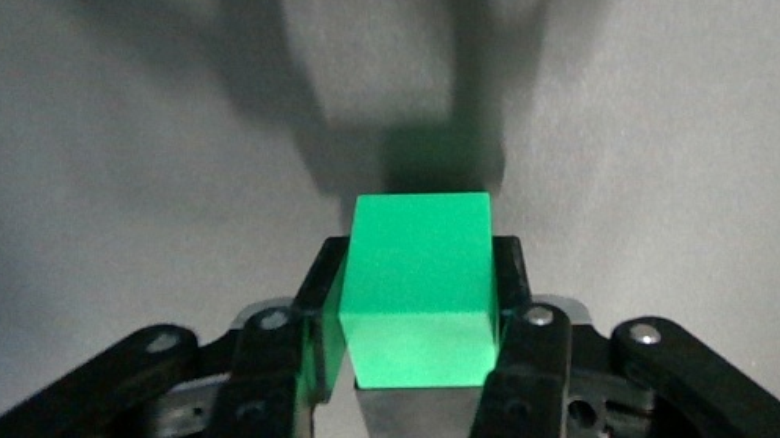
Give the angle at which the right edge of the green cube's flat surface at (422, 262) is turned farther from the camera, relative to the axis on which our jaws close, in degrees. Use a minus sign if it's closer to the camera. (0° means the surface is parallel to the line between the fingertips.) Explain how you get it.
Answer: Normal (right, down, forward): [-0.07, -0.65, -0.76]
Line between the fingertips: [0.99, 0.00, -0.12]
Result: 2
